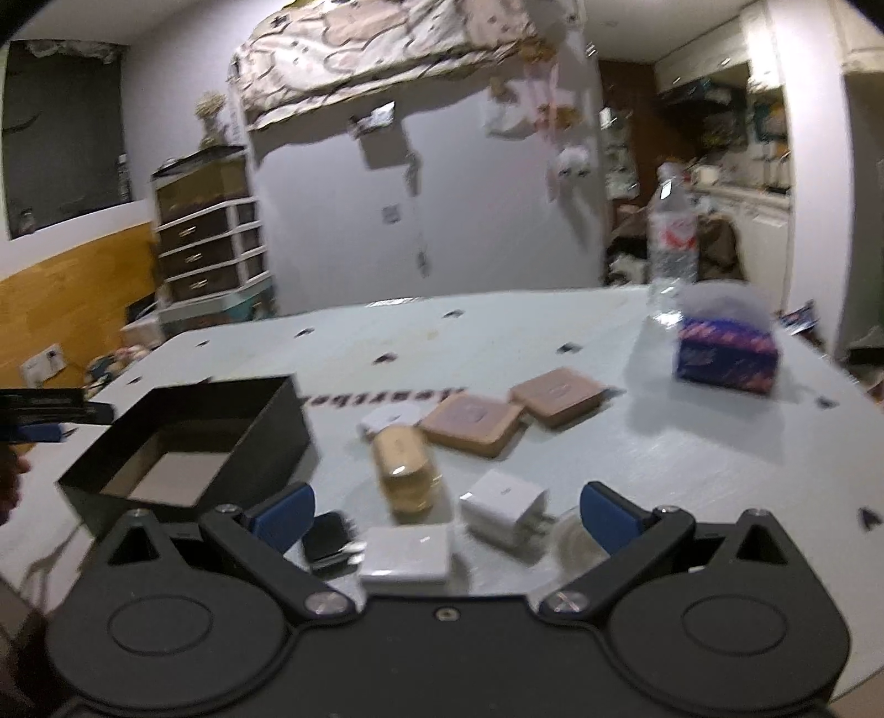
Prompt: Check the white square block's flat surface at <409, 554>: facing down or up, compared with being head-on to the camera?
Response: Up.

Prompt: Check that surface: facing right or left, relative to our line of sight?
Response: Left.

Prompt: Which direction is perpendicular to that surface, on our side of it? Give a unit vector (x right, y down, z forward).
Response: x=-0.13, y=-0.90, z=-0.41

